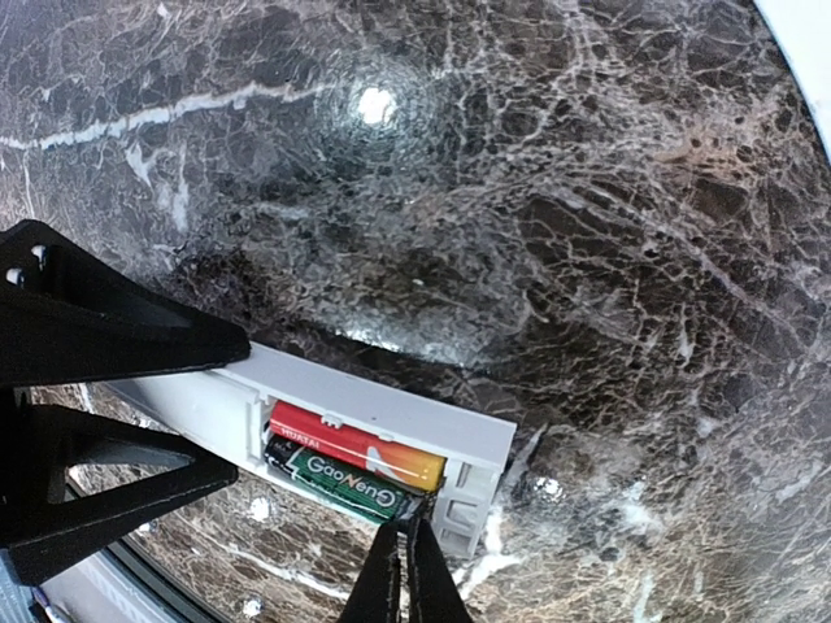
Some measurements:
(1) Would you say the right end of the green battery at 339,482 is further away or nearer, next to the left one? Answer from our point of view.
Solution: Nearer
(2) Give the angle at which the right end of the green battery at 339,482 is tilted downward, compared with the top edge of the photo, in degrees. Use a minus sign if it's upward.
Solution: 25
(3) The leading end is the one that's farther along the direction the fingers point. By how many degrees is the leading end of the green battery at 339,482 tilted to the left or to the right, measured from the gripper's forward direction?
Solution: 65° left
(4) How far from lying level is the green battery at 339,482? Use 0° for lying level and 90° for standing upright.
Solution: 4°
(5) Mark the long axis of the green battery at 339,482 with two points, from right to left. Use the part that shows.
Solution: 414,516 and 266,445
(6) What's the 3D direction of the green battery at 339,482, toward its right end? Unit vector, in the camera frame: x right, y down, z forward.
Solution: [0.91, 0.27, -0.32]
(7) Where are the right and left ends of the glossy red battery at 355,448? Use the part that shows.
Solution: 441,477 and 270,414
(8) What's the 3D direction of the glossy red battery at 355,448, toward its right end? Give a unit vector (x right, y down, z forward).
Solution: [0.93, 0.24, -0.27]
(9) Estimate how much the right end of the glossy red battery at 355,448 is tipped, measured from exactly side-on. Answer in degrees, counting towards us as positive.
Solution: 19
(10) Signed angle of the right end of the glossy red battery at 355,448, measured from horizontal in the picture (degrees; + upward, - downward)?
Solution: -20
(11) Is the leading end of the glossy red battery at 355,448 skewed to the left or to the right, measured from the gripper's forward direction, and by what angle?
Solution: 69° left
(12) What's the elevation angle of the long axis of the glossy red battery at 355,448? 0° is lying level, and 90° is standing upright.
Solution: 0°
